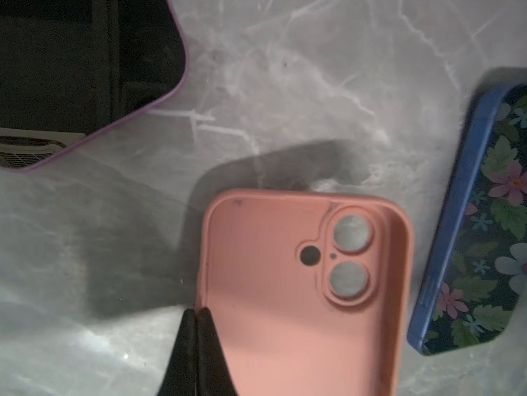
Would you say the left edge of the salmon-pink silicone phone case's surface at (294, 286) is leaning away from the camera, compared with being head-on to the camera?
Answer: No.
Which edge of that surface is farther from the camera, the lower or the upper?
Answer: Lower.
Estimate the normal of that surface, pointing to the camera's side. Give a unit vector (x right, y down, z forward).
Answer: (0.38, 0.23, -0.89)
